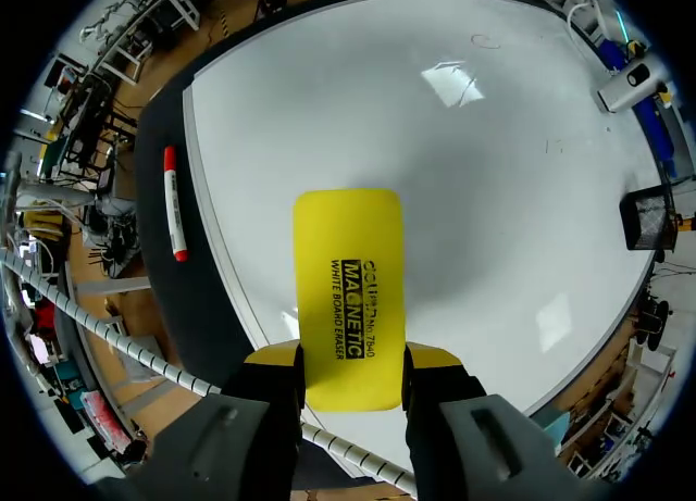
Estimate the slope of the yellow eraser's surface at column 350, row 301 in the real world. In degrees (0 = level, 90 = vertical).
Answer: 10°
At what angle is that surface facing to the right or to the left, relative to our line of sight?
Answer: to the right by 2°
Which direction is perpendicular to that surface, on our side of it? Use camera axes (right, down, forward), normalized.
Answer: [0.02, -0.09, -1.00]
